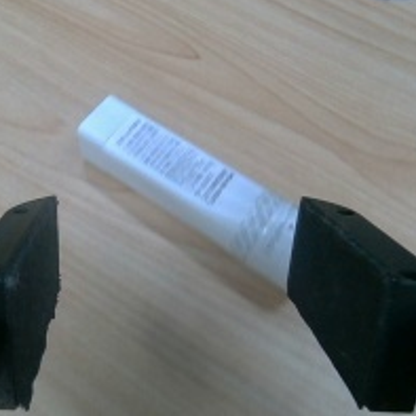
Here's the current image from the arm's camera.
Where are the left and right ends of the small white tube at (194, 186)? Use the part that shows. (86, 114) and (307, 262)
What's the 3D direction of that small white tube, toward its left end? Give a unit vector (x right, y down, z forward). [-0.81, -0.56, 0.19]
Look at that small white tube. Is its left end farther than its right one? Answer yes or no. yes
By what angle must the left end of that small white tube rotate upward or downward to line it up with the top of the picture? turn it 34 degrees down
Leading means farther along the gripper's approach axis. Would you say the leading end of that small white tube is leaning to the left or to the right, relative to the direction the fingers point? left
